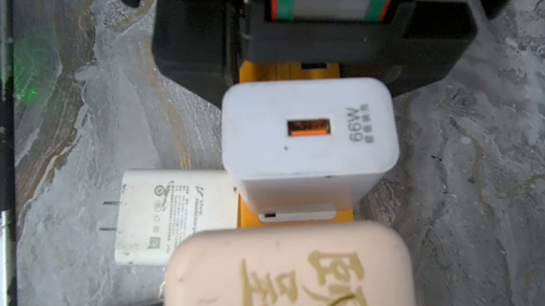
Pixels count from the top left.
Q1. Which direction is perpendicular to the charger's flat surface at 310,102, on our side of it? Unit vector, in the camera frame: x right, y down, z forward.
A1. [-0.05, -0.33, -0.94]

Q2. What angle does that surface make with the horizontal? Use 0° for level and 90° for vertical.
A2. 7°

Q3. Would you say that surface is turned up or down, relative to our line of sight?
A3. up

